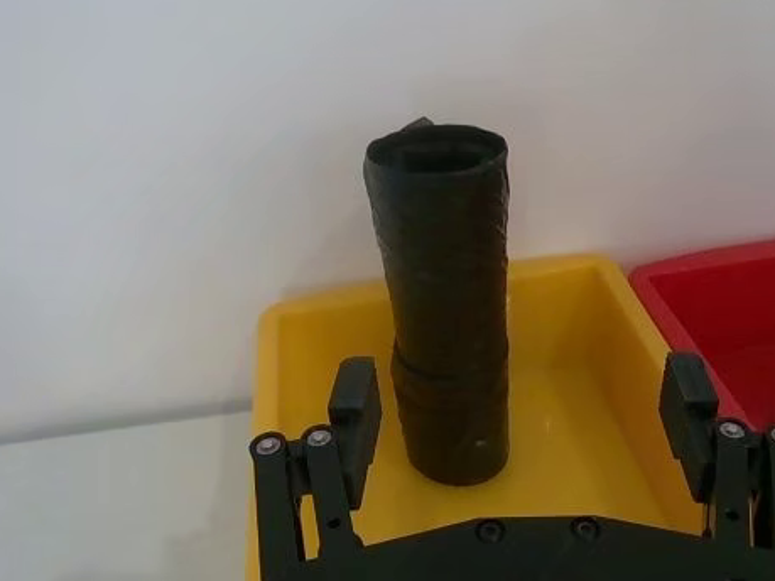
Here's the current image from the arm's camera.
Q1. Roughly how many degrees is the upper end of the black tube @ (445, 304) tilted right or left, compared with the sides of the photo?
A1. 5 deg left

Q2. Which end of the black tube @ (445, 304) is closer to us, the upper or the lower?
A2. upper

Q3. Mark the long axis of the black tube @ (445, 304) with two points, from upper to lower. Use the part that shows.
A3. (428, 122) and (462, 484)

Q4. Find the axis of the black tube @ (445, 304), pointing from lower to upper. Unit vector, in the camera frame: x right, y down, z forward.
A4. x=-0.12, y=-0.80, z=-0.58

